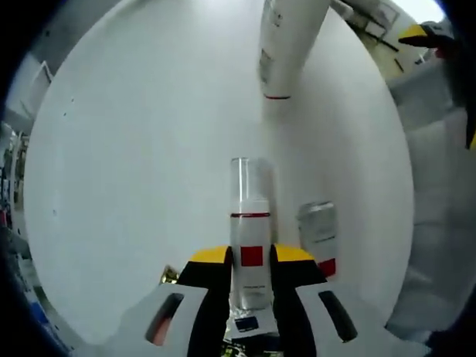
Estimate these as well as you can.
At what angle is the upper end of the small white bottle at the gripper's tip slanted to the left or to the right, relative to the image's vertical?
left by 2°
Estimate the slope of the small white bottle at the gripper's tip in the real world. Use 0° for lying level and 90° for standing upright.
14°
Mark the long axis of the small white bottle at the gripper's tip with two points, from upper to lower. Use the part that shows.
(248, 157) and (252, 309)
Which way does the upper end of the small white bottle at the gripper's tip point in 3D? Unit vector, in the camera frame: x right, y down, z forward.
[-0.01, -0.93, 0.36]
